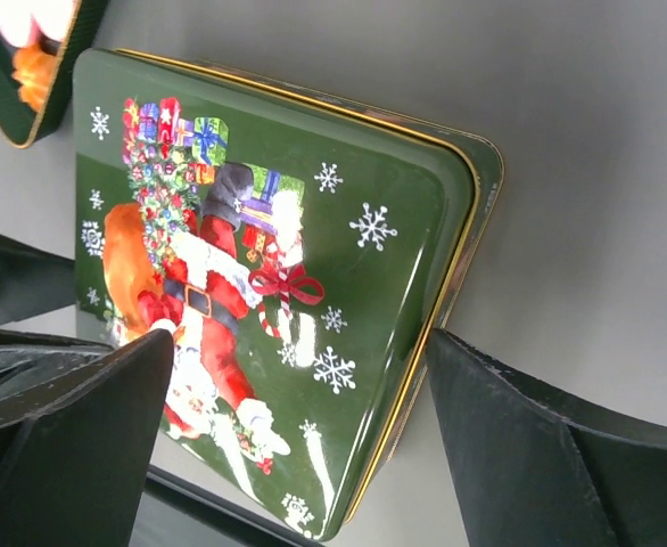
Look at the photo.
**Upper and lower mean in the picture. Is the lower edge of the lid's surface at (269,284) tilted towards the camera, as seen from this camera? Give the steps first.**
Normal (right, down, forward): x=-0.50, y=0.29, z=-0.81
Result: no

